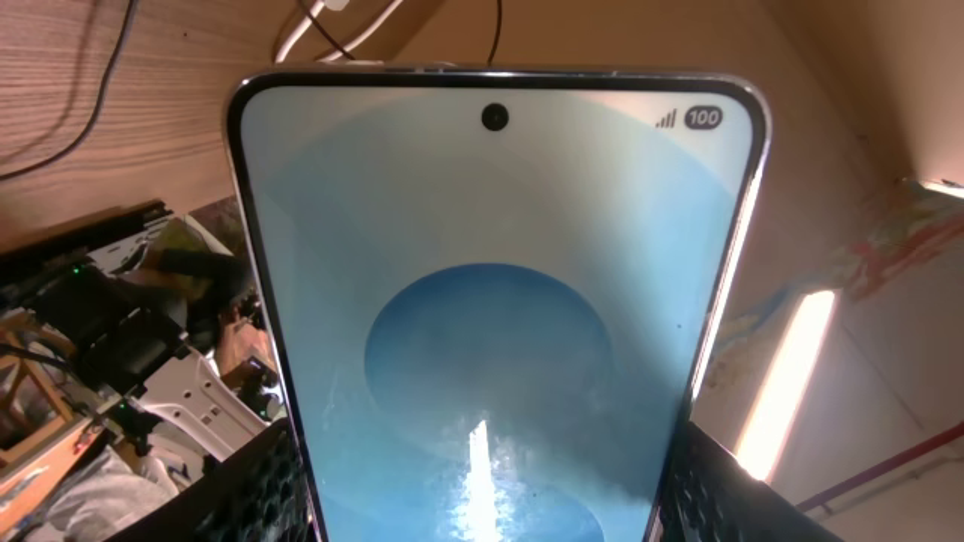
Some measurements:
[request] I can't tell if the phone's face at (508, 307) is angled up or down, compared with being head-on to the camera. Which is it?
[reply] down
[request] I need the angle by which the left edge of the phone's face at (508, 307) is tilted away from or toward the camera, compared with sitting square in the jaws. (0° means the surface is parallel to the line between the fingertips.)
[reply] away from the camera by 1°
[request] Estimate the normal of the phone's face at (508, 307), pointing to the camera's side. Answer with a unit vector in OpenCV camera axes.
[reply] (-0.03, 0.43, -0.90)
